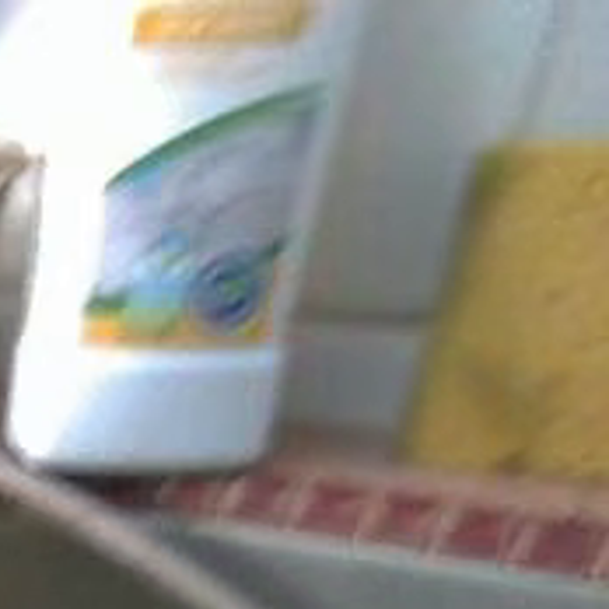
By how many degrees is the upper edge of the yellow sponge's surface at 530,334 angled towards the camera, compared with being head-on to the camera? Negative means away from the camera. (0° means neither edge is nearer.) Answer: 6
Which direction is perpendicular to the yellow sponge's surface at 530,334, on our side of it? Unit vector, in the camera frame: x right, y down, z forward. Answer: (-0.18, 0.09, -0.98)
